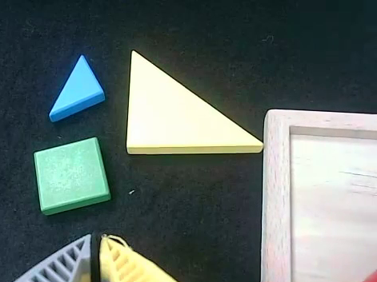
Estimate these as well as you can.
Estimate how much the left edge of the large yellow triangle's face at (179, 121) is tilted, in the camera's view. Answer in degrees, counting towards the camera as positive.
2
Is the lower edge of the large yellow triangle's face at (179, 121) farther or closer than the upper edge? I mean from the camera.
closer
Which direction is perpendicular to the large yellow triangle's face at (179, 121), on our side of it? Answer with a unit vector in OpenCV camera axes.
x=0.05, y=-0.54, z=-0.84
